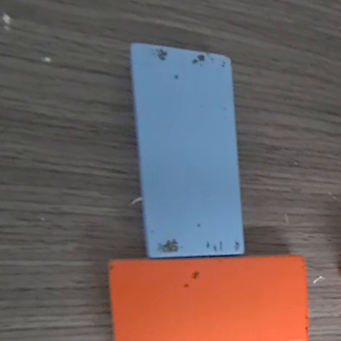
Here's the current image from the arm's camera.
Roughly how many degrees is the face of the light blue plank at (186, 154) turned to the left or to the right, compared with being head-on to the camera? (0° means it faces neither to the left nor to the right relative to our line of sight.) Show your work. Normal (right, down, forward): (0.06, -0.17, -0.98)
Result: 5 deg to the right
